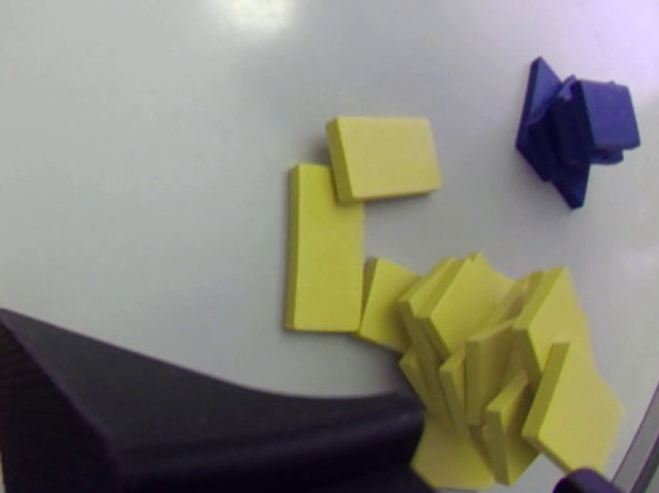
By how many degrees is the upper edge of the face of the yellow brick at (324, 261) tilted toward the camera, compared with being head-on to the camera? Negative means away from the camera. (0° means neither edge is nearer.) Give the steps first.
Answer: Normal (right, down, forward): (0.51, -0.10, -0.85)
Result: -5
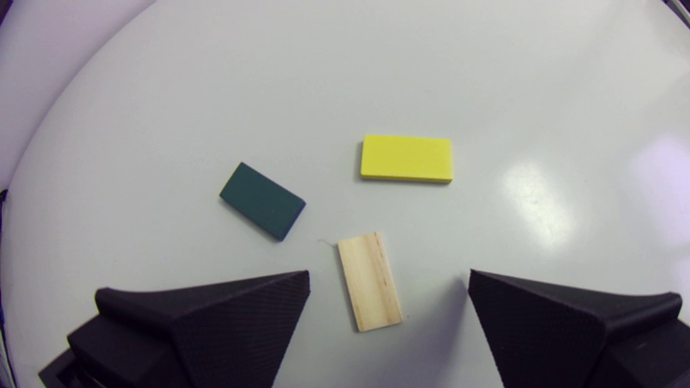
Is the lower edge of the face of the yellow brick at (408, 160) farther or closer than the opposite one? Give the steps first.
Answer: Normal (right, down, forward): (-0.13, -0.29, -0.95)
Result: closer
